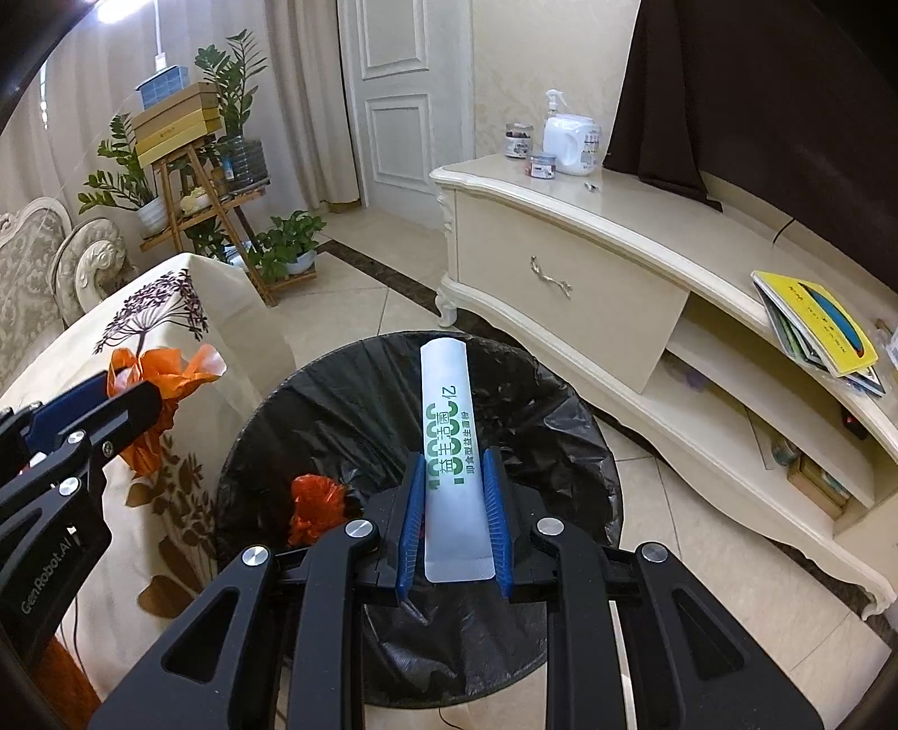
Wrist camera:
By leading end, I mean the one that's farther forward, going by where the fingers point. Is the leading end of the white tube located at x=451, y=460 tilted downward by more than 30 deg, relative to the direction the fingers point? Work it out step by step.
Ends: upper x=439, y=338; lower x=464, y=581
Axis, lower to upper (right, down, forward): (-0.09, -0.81, 0.59)
Fingers: (0.01, -0.22, 0.98)
Result: no

